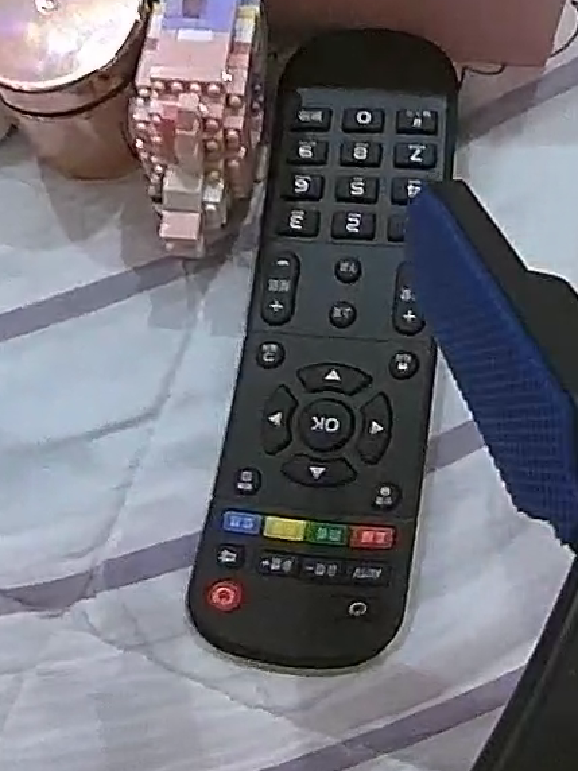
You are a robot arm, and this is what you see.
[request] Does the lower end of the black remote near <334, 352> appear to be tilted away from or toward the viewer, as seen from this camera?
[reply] toward
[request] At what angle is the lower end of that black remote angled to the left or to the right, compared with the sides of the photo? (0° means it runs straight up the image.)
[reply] left by 6°
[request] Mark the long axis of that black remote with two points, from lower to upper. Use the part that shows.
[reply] <287, 667> and <356, 29>
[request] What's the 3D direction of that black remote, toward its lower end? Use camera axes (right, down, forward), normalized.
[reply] [-0.10, 0.99, -0.13]
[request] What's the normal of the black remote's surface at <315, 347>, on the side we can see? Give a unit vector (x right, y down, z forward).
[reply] [-0.12, -0.14, -0.98]
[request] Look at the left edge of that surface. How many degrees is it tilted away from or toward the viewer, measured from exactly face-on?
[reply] away by 5°
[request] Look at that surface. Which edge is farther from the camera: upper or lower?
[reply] upper
